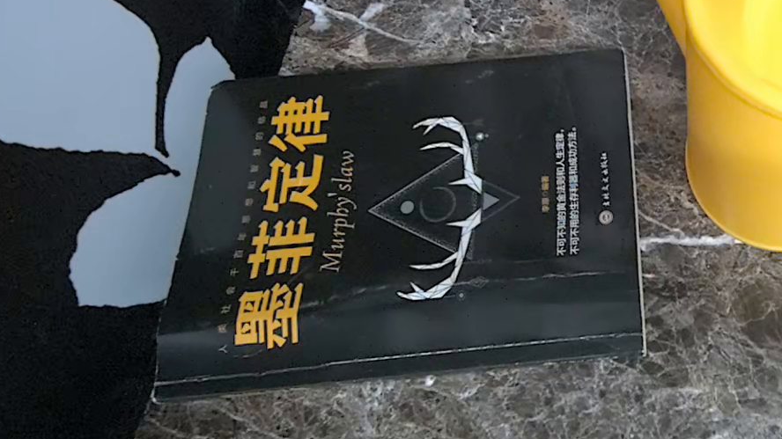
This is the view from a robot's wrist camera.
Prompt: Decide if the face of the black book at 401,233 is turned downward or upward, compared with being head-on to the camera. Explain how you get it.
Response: Normal (right, down, forward): x=-0.42, y=-0.38, z=-0.82
Result: up

